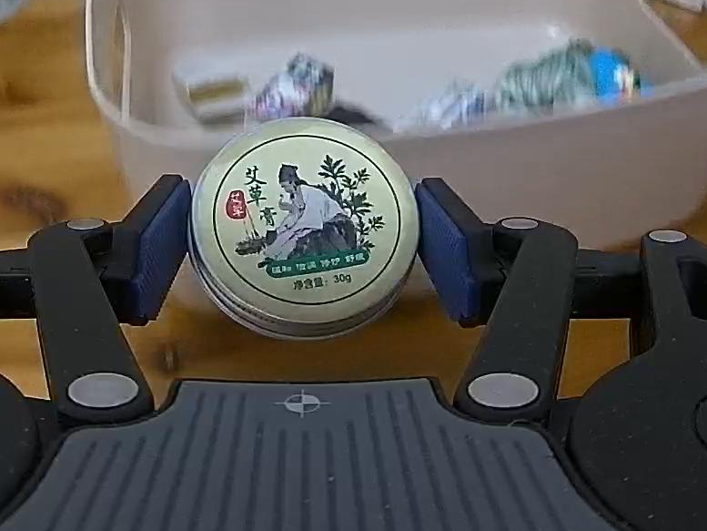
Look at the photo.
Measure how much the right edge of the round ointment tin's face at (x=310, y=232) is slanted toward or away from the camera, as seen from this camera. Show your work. Normal (right, down, forward): [0.12, -0.15, -0.98]
Result: away by 4 deg
